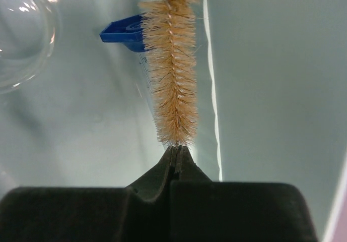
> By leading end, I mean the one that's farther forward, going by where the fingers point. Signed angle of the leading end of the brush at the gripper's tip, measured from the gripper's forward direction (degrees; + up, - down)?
57
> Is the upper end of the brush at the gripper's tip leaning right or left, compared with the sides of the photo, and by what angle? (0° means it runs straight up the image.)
left by 6°
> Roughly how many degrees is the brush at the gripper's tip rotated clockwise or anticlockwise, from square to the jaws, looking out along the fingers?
anticlockwise by 6°
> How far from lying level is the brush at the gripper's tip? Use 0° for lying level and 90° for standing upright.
11°
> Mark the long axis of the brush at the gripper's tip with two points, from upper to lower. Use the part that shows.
(163, 0) and (179, 146)
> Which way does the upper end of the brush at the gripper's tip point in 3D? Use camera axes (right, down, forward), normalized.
(-0.11, -0.96, -0.27)
